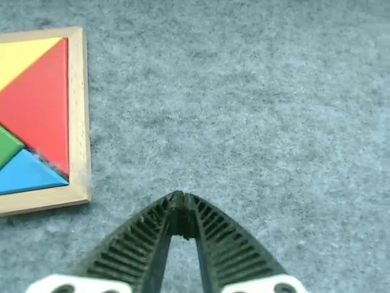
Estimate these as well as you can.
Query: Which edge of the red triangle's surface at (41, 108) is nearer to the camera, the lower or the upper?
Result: lower
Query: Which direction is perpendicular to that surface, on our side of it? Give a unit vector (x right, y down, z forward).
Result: (0.07, -0.38, -0.92)
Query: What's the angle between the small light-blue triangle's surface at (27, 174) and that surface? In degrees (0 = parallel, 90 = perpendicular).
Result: 1°
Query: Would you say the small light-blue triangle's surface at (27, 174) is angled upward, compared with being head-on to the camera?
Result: yes
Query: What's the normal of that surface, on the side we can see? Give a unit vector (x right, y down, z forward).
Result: (0.05, -0.37, -0.93)
